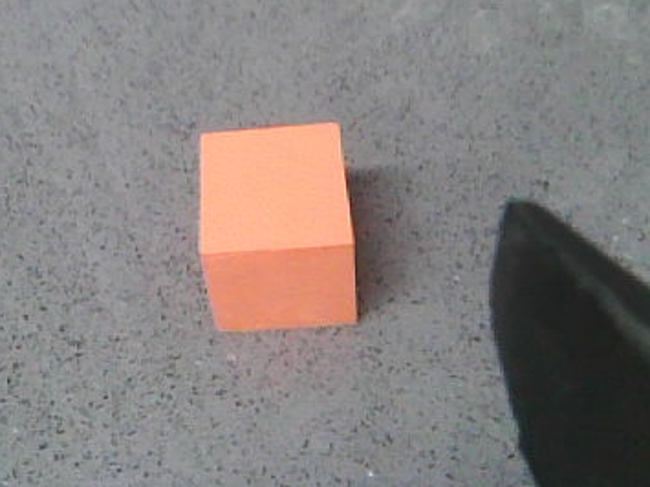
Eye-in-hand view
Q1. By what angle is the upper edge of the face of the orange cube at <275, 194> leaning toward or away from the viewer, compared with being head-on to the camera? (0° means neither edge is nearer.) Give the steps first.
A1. Normal (right, down, forward): x=-0.02, y=-0.55, z=-0.84
Result: Away from the viewer by 36°.

